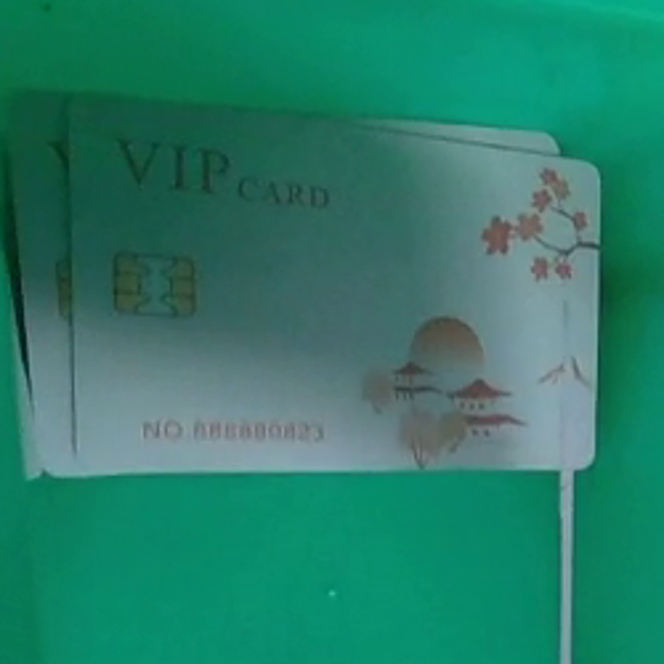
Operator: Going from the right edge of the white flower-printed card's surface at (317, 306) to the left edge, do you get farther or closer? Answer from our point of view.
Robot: Closer.
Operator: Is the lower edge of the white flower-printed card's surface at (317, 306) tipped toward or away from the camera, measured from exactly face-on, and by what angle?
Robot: 5 degrees toward the camera.
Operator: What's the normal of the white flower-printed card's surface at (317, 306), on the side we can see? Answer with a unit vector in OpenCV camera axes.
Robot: (0.25, -0.06, -0.97)
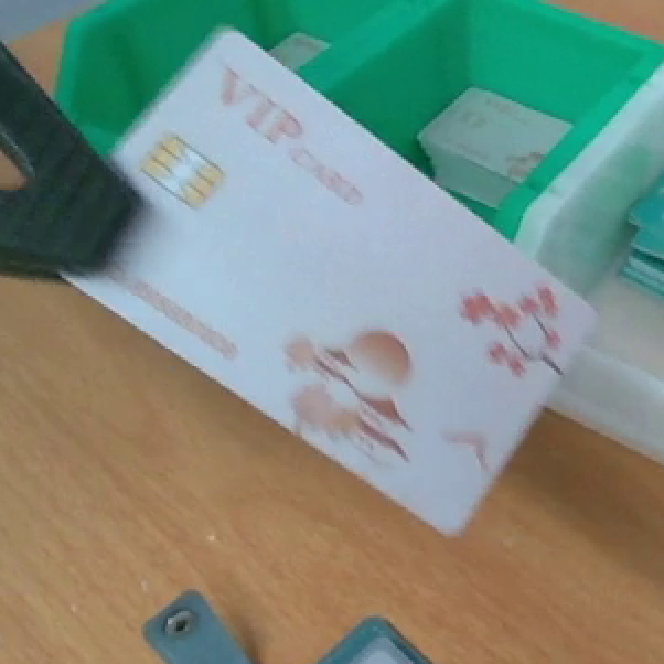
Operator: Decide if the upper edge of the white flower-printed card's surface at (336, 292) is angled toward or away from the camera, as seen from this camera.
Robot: Away from the camera.
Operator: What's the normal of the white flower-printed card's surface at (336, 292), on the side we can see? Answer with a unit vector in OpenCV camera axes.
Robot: (0.06, -0.21, -0.98)
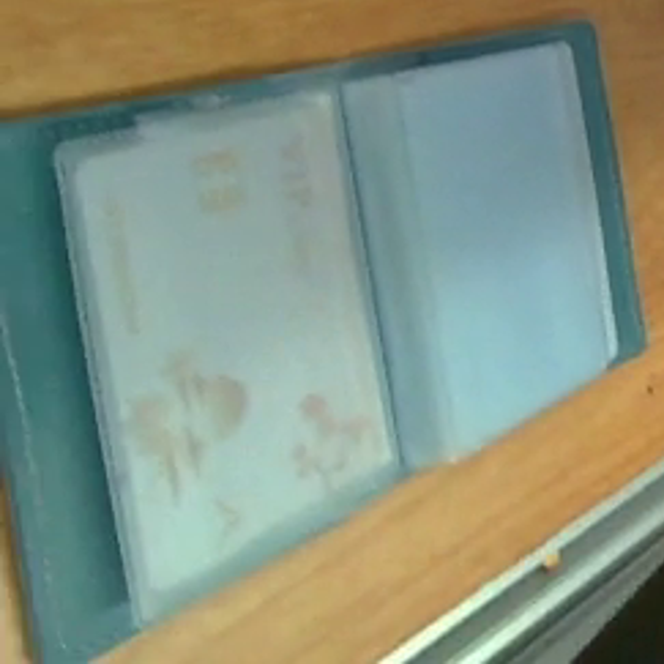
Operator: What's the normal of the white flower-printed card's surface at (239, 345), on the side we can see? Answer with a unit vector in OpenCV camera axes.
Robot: (0.56, 0.10, -0.82)
